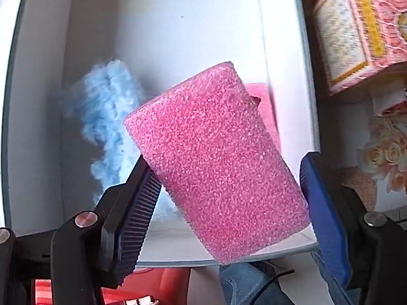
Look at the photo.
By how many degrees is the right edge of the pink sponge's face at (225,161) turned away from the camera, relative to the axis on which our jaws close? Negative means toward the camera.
1
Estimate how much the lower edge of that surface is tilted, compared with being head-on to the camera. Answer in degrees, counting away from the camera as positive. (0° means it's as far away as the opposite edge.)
15
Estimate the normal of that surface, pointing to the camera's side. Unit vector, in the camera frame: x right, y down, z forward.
(-0.05, 0.22, -0.97)
